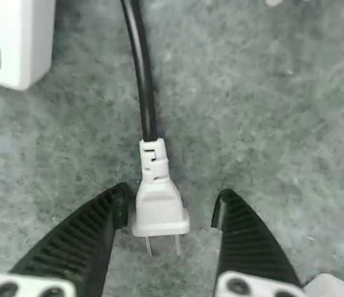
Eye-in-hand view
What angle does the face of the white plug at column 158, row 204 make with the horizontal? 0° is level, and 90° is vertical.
1 deg
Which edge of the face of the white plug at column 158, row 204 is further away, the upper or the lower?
lower
